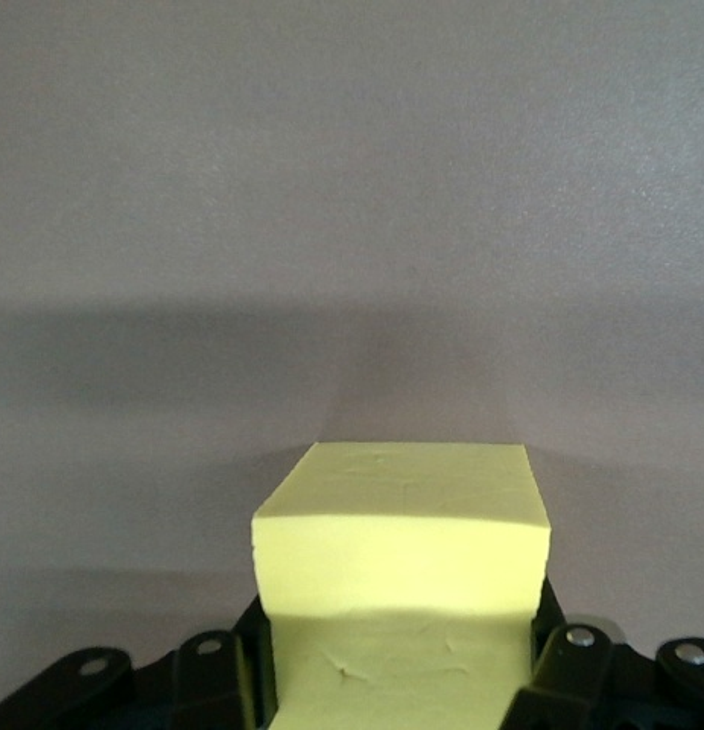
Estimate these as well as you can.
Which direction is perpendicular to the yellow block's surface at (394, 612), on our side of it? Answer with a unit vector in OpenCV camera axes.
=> x=-0.16, y=0.14, z=-0.98
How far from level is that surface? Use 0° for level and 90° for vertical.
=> 2 degrees.
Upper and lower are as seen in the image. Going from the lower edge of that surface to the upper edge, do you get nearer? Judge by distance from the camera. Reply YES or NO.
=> YES
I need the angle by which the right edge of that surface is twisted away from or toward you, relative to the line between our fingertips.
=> 0 degrees.
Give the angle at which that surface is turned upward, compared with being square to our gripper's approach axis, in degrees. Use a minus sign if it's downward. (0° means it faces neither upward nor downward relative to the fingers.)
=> -1
